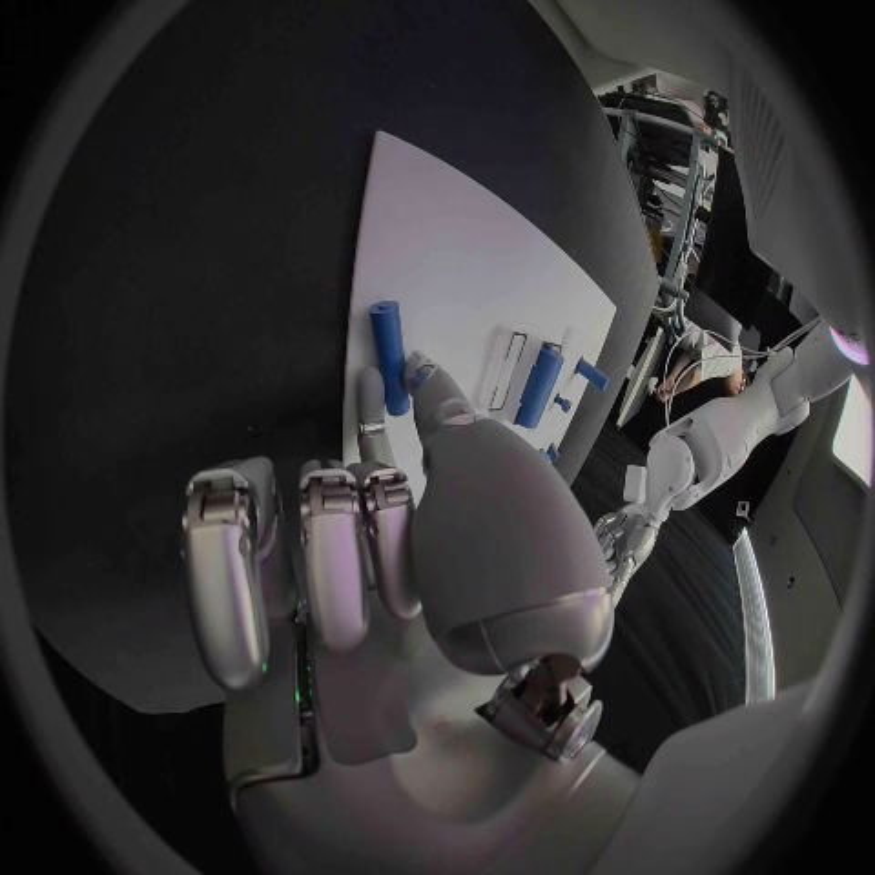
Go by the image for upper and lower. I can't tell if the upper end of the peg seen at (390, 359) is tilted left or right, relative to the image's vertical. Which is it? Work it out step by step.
Ends: upper (382, 301); lower (399, 416)
Result: left

